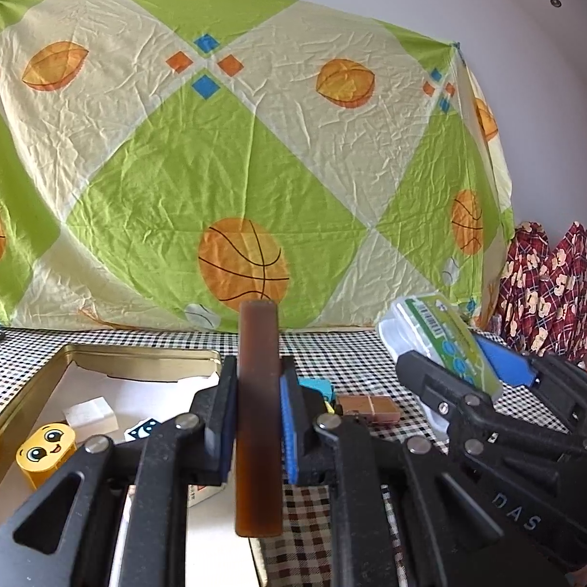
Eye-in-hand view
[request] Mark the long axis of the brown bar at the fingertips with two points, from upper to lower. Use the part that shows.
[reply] column 259, row 300 and column 258, row 537
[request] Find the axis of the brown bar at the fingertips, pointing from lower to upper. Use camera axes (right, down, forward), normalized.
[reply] [-0.06, -0.88, 0.48]
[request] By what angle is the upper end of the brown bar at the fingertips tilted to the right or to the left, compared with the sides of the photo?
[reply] 0 deg
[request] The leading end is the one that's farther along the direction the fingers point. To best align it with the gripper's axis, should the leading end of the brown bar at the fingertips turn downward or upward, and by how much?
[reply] turn it 45 deg down
